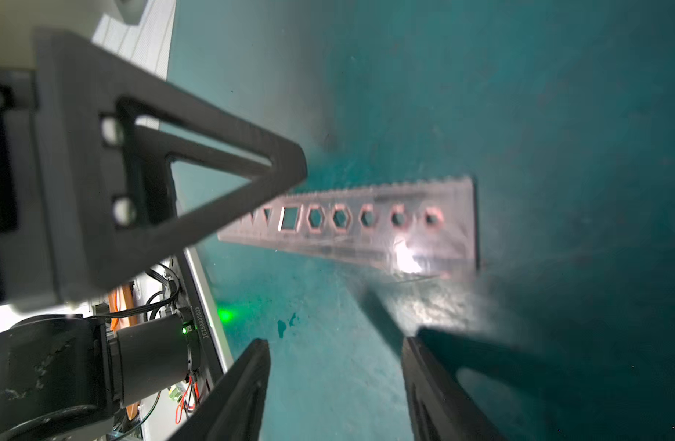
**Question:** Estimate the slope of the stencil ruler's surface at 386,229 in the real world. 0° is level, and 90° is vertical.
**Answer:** 0 degrees

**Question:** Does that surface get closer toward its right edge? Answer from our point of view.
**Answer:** yep

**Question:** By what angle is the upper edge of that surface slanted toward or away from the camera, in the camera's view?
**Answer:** toward the camera by 4 degrees

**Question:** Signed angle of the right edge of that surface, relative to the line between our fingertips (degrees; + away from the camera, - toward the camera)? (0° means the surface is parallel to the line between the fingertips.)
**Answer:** -43

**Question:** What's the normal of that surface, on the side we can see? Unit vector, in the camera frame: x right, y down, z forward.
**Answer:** x=-0.66, y=0.03, z=-0.75

